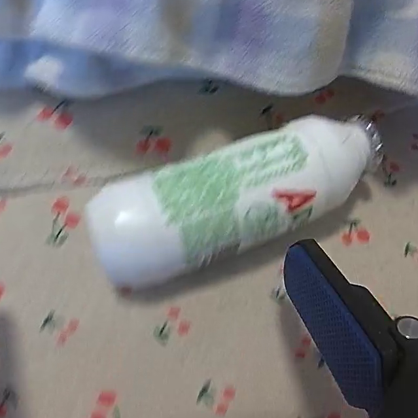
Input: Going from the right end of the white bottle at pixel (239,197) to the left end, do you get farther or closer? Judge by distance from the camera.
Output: closer
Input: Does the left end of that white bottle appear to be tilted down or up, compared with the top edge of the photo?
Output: down
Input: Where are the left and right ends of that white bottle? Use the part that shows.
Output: (94,251) and (378,134)
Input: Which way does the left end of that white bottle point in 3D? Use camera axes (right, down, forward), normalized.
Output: (-0.91, 0.35, -0.21)
